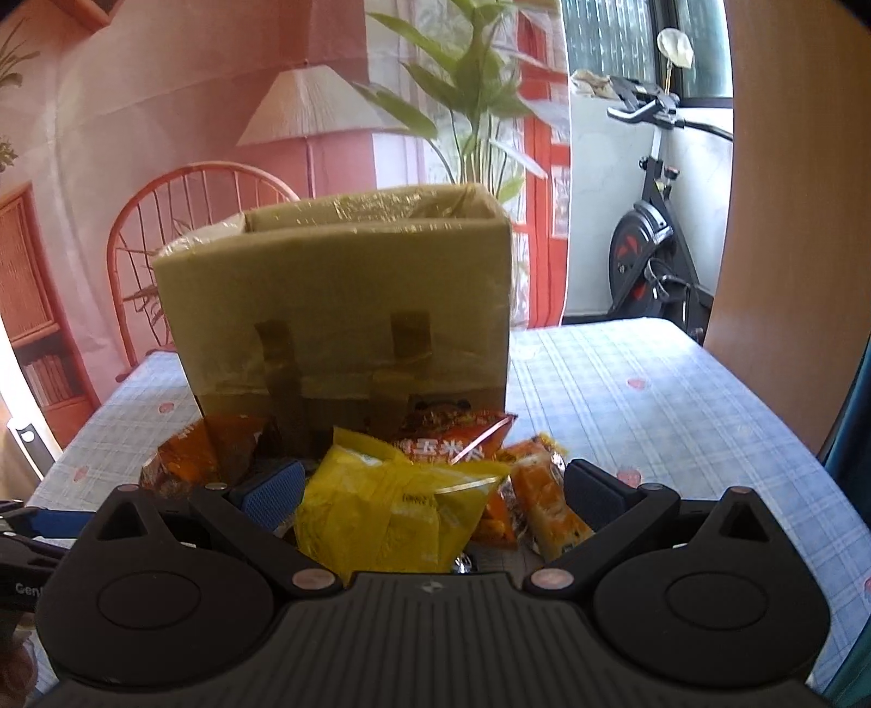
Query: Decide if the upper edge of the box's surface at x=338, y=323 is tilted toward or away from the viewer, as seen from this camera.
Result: Toward.
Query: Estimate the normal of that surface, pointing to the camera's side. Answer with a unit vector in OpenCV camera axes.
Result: x=-0.02, y=0.47, z=-0.88
